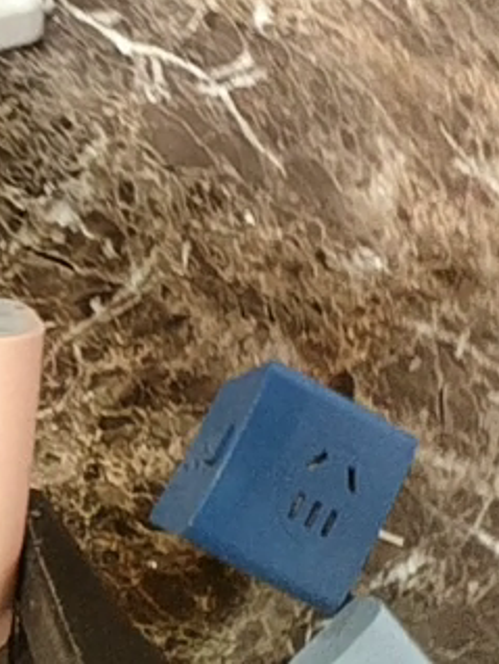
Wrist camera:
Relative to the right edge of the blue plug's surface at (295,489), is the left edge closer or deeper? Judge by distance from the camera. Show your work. Normal (right, down, forward): x=0.30, y=-0.19, z=-0.93
Result: Closer.
